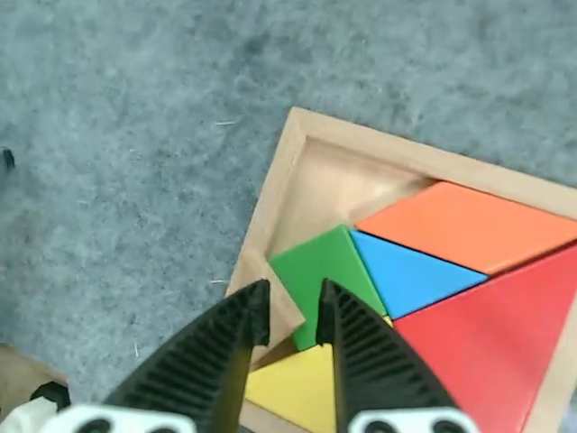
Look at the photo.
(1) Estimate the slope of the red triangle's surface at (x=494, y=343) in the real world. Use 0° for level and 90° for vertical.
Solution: 1°
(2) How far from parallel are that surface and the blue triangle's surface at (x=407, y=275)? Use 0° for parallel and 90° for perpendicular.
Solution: 1°
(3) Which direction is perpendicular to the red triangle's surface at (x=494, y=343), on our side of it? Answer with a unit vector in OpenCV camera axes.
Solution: [-0.28, -0.05, -0.96]
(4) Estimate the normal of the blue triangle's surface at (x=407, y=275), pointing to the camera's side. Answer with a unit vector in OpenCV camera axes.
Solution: [-0.28, -0.06, -0.96]
